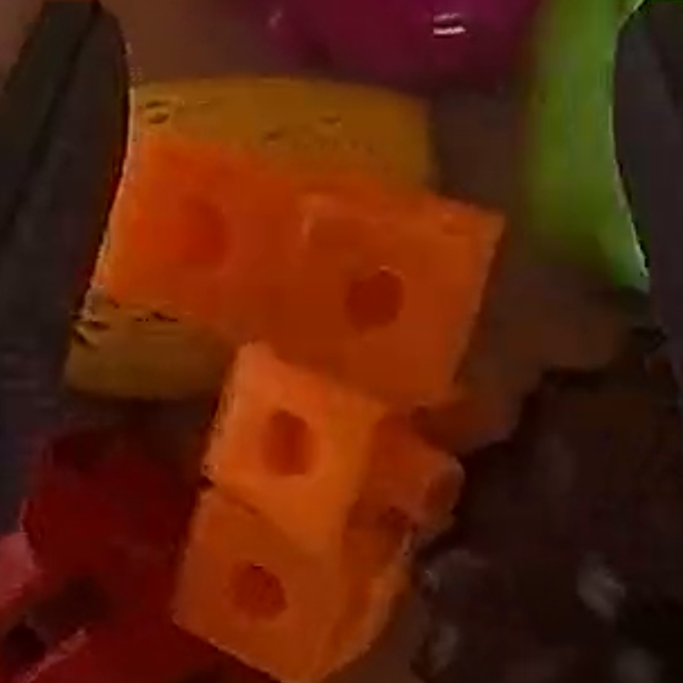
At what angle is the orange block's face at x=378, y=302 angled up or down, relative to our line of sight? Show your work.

Normal (right, down, forward): x=-0.18, y=0.20, z=-0.96
Result: down by 10°

